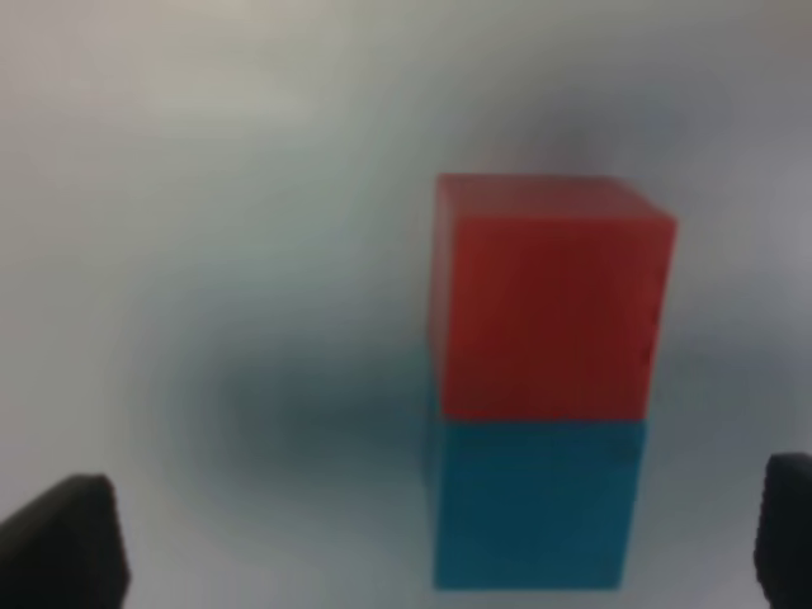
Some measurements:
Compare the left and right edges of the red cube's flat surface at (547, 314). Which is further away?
The right edge.

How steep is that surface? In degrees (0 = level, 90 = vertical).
2°.

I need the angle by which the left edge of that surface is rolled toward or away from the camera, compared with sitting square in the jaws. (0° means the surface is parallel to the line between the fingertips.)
3° toward the camera.

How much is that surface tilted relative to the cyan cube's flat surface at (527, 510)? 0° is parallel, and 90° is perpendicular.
3°.

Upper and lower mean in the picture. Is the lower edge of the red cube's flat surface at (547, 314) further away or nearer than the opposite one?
Further away.

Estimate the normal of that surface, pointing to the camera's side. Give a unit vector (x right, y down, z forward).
[0.08, 0.33, -0.94]

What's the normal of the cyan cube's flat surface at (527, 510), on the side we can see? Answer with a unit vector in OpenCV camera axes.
[0.06, 0.28, -0.96]

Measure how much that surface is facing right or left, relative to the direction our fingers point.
2° right.

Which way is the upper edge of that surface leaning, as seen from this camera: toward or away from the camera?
Toward the camera.

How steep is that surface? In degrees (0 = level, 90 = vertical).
2°.

